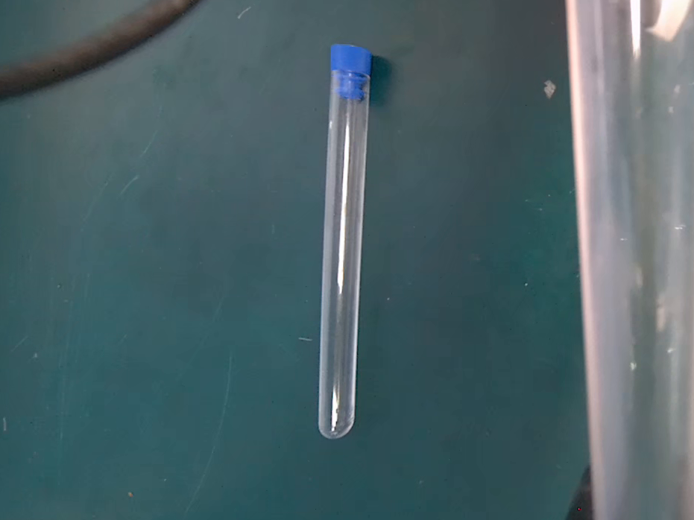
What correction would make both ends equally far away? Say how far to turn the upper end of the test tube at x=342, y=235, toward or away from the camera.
turn it 6° away from the camera
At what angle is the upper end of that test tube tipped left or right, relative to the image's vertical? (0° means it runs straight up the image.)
2° right
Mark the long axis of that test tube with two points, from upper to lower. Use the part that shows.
x=350, y=45 and x=335, y=438
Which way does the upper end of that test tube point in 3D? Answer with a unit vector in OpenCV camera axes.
(0.00, -0.99, -0.13)
